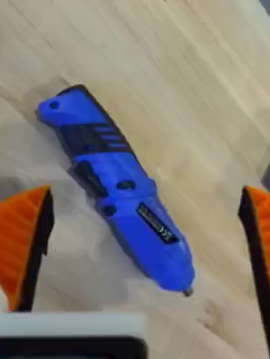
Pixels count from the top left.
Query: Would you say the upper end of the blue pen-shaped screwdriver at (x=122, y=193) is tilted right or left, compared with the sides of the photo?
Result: left
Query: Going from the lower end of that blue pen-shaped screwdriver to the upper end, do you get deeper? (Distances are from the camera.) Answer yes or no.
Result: no
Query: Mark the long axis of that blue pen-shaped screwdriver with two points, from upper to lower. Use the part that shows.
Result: (x=61, y=89) and (x=184, y=298)
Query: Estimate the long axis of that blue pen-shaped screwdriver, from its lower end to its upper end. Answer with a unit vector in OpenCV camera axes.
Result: [-0.48, -0.84, -0.25]
